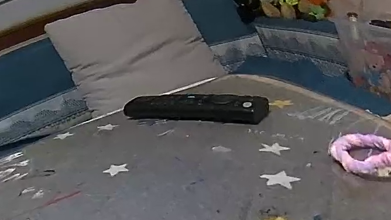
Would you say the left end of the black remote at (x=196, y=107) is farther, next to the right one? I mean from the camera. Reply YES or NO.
YES

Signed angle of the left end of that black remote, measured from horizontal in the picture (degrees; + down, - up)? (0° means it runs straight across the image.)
-1

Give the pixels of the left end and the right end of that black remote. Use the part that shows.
(x=123, y=108) and (x=269, y=111)

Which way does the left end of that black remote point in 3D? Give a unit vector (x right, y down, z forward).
(-0.84, 0.03, 0.55)

